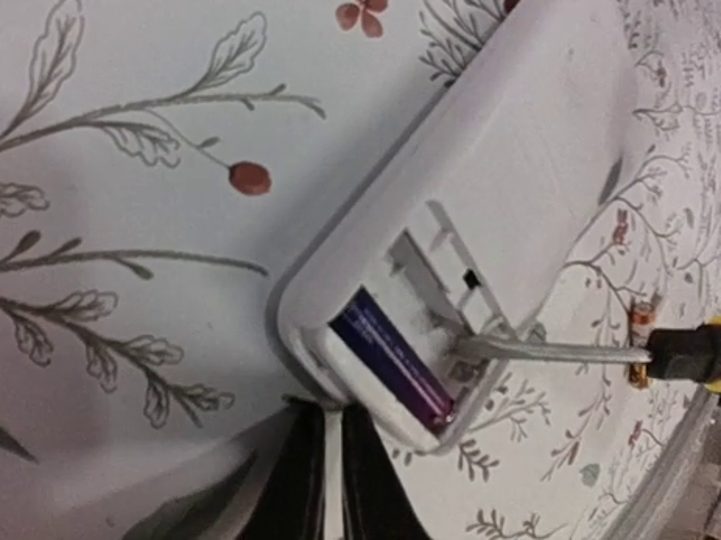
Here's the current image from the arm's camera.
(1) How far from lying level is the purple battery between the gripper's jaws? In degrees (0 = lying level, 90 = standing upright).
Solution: 1°
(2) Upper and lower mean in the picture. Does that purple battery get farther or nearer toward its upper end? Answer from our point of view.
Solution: nearer
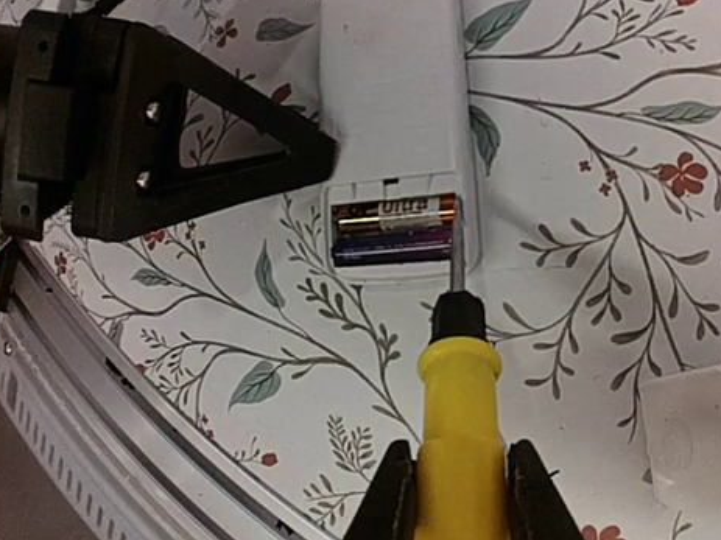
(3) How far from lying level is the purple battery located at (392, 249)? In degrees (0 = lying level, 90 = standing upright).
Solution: 3°
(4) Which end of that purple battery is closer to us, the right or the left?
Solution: the right end
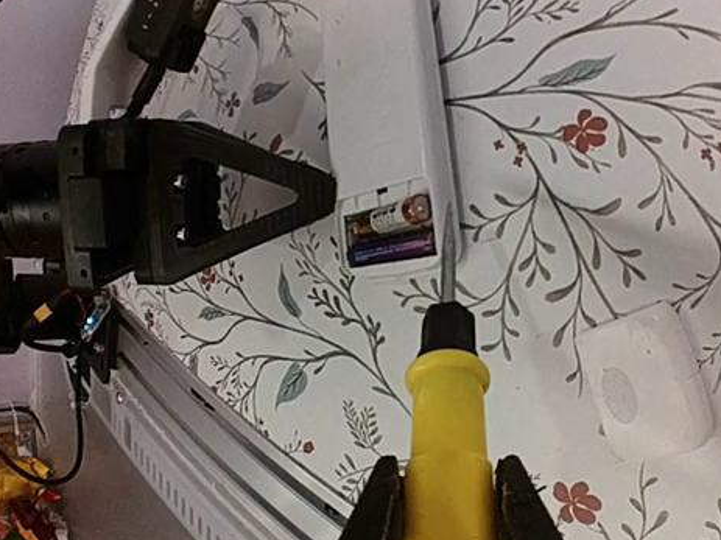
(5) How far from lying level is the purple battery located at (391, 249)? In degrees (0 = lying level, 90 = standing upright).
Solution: 2°
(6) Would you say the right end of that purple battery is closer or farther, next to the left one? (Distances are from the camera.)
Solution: closer
